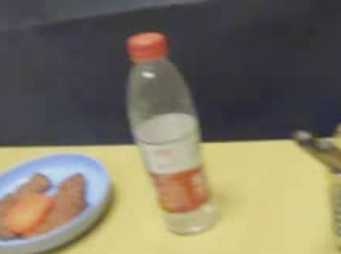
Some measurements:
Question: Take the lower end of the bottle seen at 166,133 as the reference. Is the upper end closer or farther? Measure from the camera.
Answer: closer

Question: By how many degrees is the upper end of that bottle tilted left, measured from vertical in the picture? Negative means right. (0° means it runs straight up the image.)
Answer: 14

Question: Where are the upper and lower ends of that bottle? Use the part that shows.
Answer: 145,32 and 194,233

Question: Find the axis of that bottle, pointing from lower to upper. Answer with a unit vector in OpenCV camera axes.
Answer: [-0.19, -0.93, -0.33]

